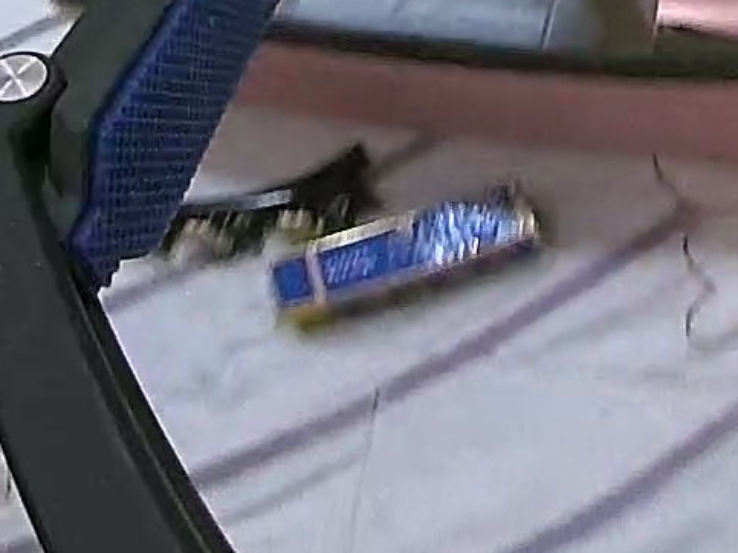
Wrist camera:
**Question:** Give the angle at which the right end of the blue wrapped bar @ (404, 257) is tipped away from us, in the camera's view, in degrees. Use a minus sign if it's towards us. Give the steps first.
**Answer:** Ends: right (534, 210); left (271, 297)
Axis, left to right (right, down, forward): [0.91, -0.34, -0.24]
Result: -12

